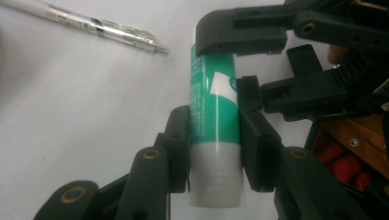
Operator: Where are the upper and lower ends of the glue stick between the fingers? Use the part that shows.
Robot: x=215, y=44 and x=215, y=207
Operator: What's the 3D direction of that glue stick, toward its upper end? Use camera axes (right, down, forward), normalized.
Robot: (0.03, -0.96, 0.27)
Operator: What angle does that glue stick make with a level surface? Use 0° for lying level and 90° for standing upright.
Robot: 1°
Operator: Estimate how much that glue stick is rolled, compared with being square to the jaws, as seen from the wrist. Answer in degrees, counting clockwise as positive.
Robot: 2
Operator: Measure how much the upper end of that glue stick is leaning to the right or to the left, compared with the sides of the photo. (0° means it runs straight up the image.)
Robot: 0°
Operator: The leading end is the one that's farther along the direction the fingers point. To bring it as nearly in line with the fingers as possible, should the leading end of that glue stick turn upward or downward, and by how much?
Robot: turn it 57° downward
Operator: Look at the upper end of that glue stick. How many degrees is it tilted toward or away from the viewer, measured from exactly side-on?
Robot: 13° away from the viewer
